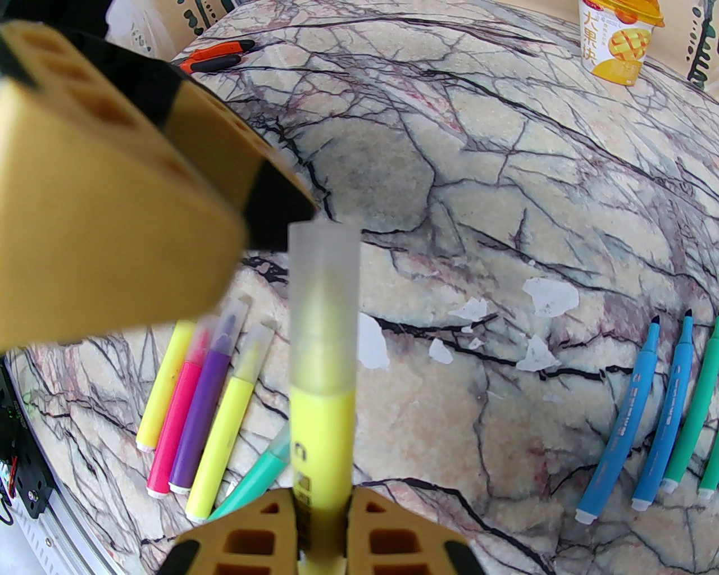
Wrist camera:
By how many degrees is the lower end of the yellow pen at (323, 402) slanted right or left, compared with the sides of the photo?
left by 1°
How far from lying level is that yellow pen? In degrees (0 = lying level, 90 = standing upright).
26°
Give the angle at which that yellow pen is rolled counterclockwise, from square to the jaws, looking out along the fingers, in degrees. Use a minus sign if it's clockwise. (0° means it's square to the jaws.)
-2
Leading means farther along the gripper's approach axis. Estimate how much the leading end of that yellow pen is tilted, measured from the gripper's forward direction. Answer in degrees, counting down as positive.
-67
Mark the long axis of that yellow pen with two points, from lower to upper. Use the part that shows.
(318, 574) and (327, 221)
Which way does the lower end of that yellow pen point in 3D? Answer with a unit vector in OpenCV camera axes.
(-0.03, 1.00, 0.07)
